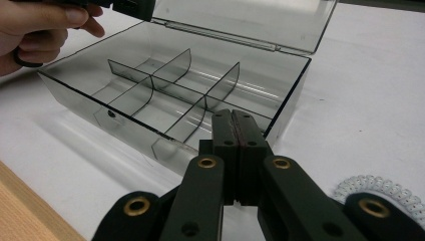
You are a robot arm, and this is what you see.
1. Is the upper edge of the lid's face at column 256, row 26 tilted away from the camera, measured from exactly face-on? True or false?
true
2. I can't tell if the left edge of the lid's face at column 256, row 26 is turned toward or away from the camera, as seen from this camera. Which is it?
away
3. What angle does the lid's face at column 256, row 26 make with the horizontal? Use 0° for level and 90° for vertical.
44°
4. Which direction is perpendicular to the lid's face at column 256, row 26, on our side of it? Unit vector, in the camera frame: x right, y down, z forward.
x=-0.39, y=-0.10, z=-0.92
